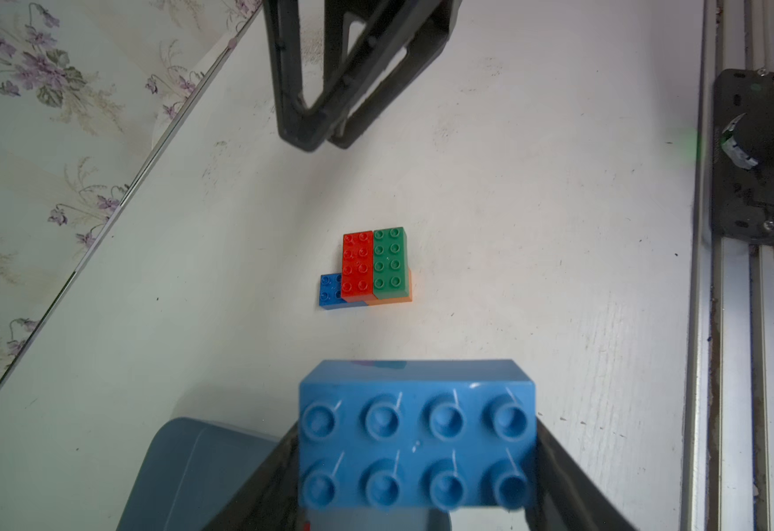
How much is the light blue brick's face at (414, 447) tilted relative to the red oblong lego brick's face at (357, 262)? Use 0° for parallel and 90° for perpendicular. 21°.
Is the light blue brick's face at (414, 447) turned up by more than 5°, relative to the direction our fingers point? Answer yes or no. Yes.
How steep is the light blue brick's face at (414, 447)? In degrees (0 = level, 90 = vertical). 24°.
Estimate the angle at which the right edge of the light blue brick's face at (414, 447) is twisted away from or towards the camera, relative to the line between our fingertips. 1° away.
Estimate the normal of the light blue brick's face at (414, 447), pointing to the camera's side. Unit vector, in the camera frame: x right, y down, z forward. x=-0.10, y=0.02, z=-0.99
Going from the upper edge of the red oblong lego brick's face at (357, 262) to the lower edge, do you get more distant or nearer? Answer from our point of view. Nearer.
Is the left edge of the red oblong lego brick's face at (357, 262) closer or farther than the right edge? Farther.
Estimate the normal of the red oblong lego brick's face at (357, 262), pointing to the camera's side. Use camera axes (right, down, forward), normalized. x=-0.25, y=-0.31, z=-0.92
